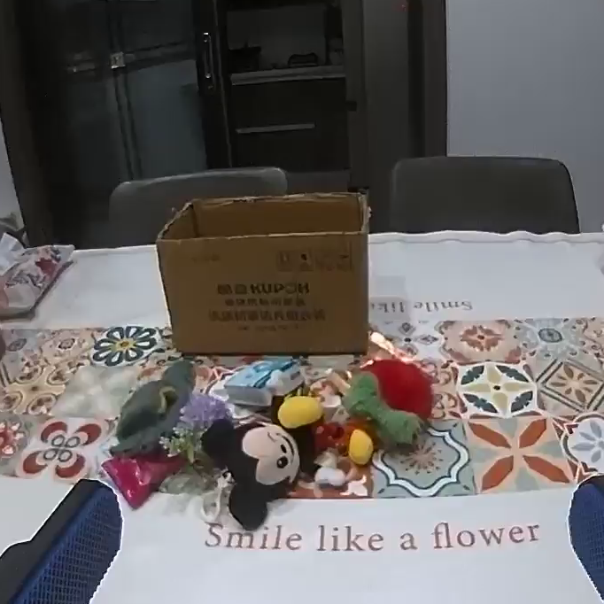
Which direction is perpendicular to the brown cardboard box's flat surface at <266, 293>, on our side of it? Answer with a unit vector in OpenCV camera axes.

[-0.11, 0.50, -0.86]

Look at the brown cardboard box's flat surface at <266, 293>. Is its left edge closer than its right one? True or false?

false

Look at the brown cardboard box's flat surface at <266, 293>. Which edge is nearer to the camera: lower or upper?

upper

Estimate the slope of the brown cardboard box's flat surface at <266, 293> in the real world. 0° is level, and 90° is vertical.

90 degrees

